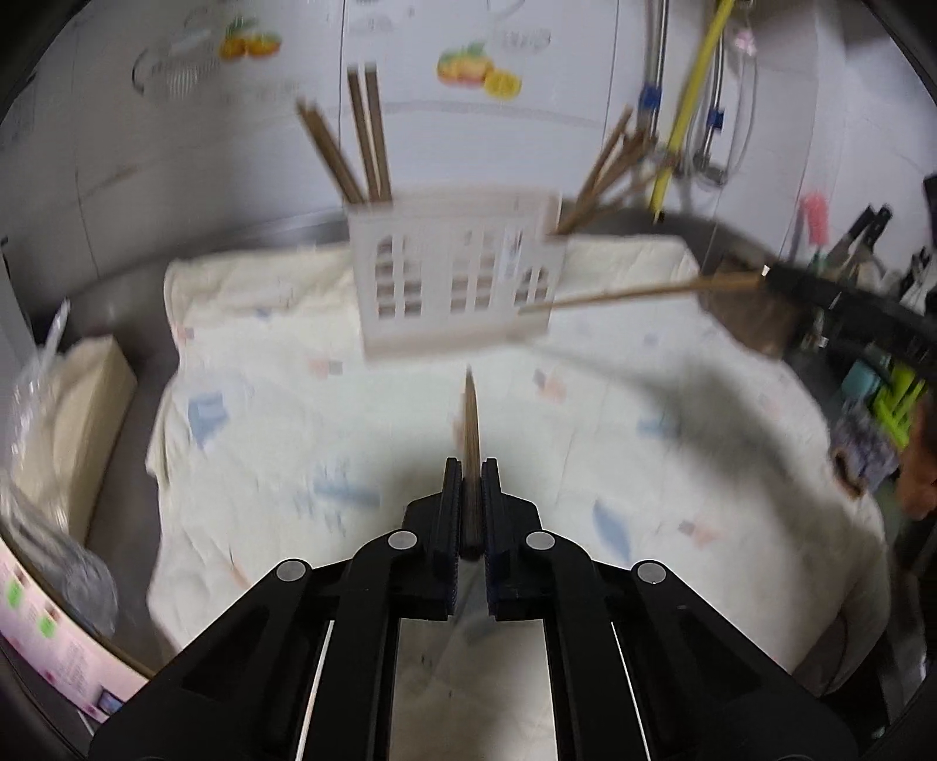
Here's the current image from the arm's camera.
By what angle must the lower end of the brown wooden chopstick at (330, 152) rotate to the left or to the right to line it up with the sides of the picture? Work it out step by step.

Ends: lower (358, 205); upper (302, 100)
Result: turn it left by 28°

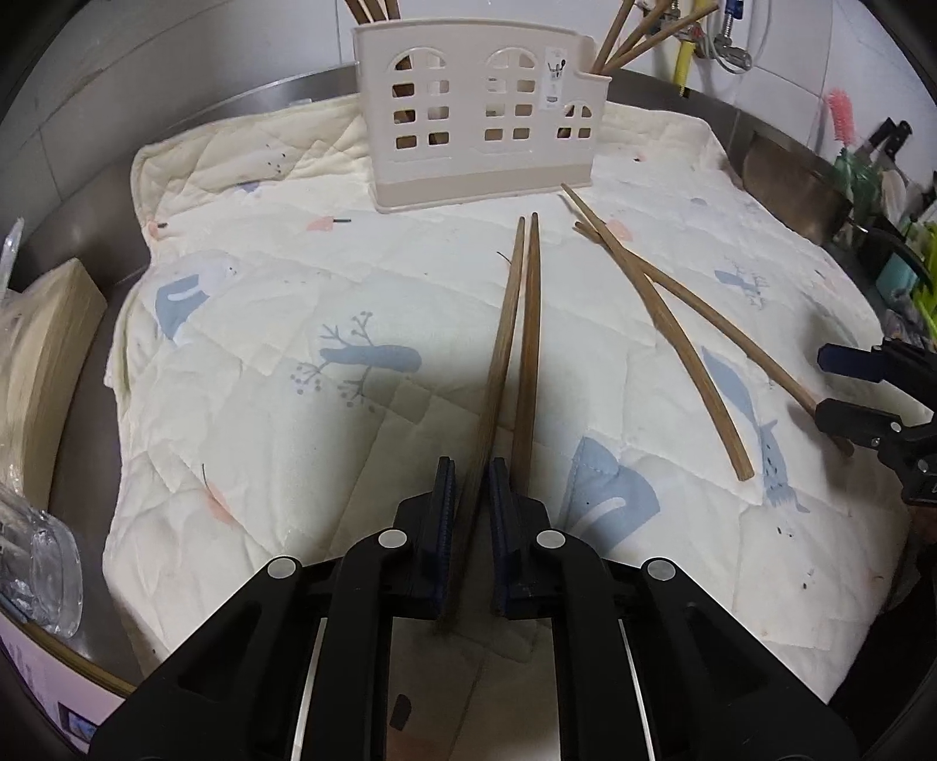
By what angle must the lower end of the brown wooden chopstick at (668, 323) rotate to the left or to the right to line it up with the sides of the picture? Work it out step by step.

Ends: lower (747, 479); upper (562, 183)
Result: turn it left by 32°

